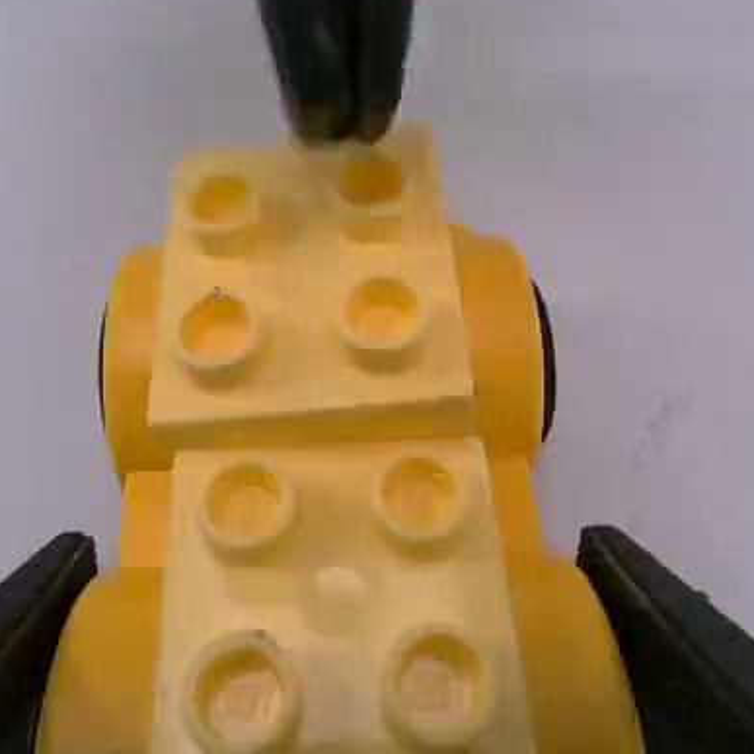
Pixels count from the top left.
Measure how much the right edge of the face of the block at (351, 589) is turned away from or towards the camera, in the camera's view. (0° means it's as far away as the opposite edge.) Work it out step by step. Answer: Normal (right, down, forward): x=0.05, y=-0.47, z=-0.88
Result: away by 1°
